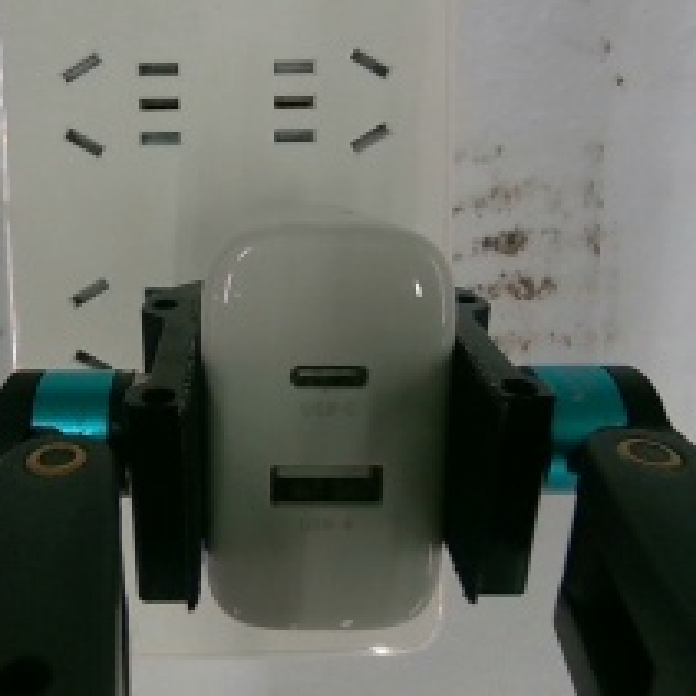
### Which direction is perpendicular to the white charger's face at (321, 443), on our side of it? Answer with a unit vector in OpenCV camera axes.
[0.15, 0.22, -0.96]

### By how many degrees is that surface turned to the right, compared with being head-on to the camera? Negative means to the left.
7

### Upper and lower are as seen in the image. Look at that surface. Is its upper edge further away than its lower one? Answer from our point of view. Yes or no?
no

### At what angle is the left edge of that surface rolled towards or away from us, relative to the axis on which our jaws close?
1° away from us

